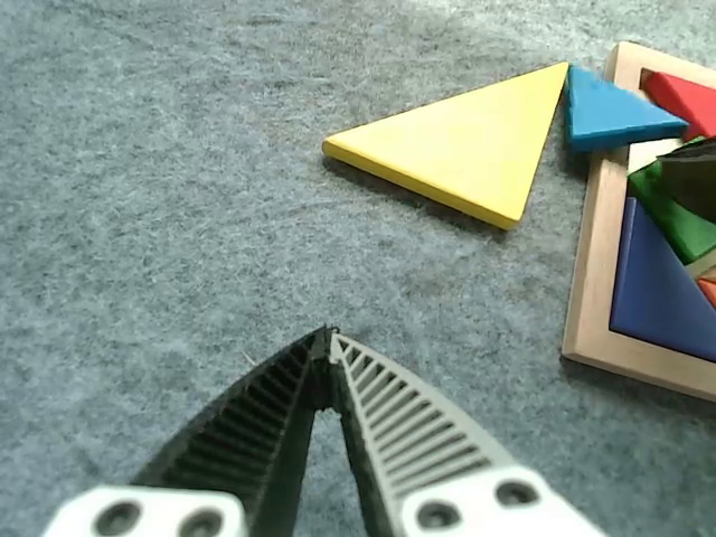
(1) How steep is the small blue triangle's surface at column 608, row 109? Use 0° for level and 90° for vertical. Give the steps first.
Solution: Normal (right, down, forward): [-0.25, -0.46, -0.85]
Up: [0.11, -0.28, -0.95]
Result: 24 degrees
